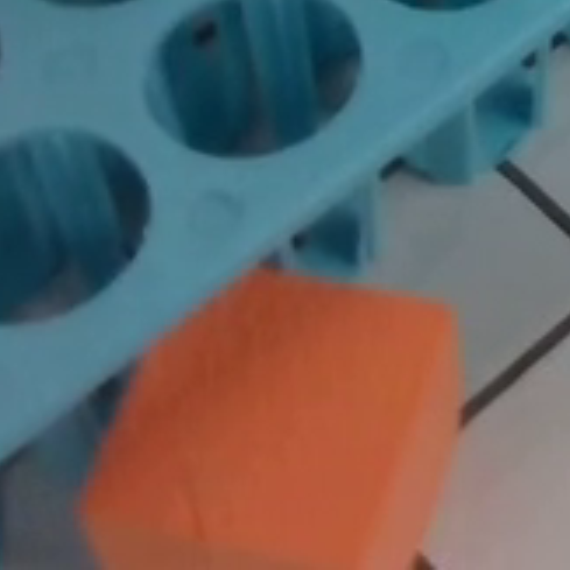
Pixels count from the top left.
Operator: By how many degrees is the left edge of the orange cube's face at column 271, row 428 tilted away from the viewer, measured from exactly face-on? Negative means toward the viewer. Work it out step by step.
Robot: Normal (right, down, forward): (-0.11, -0.47, -0.87)
Result: 8
